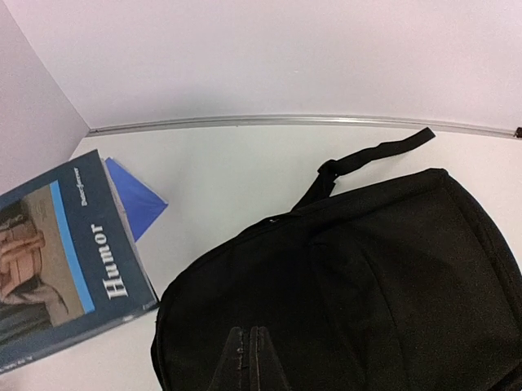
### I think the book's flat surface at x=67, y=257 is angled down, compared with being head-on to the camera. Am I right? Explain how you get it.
Normal (right, down, forward): [0.20, -0.51, -0.84]
Result: Nope.

